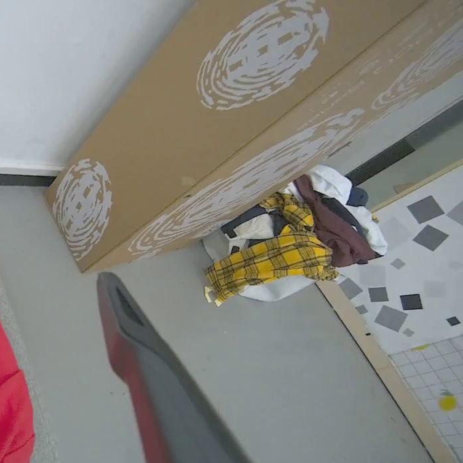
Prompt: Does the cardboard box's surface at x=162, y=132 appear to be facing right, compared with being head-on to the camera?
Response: No.

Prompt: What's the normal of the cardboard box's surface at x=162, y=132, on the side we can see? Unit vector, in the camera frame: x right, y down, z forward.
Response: (-0.39, 0.15, -0.91)

